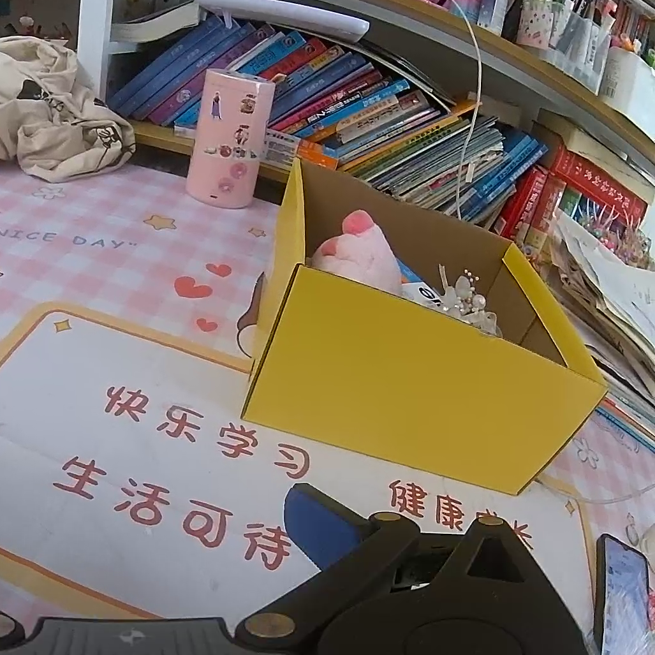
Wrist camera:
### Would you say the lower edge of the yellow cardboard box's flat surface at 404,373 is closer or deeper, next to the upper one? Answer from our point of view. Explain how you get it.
Normal (right, down, forward): (0.02, 0.58, -0.81)
Result: Deeper

